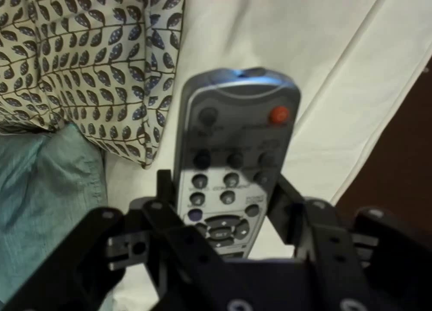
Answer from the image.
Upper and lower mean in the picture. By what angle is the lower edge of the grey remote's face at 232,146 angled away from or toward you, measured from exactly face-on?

32° away from me

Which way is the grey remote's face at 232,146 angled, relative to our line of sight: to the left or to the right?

to the right

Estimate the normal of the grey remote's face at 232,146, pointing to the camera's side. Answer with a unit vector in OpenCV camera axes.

x=0.22, y=0.54, z=-0.82

